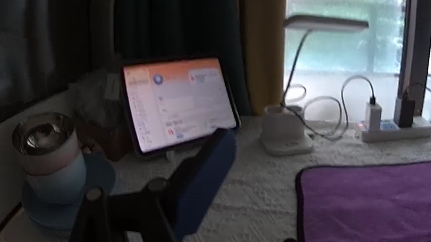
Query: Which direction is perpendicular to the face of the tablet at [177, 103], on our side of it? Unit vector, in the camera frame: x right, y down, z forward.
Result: x=0.44, y=-0.13, z=-0.89
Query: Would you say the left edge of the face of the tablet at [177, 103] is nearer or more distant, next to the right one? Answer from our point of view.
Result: nearer
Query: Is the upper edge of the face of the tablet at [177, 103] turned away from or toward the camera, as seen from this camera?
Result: away from the camera
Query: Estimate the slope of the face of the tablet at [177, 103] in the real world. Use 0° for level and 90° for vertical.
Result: 64°
